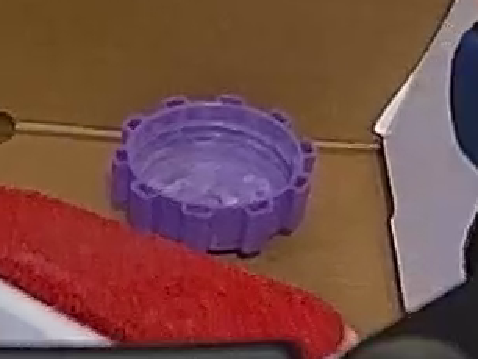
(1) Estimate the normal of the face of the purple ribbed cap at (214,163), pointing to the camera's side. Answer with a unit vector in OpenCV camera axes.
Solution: [0.10, -0.73, -0.67]
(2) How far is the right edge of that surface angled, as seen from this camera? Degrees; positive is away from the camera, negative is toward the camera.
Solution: 8
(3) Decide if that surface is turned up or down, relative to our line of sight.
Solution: up
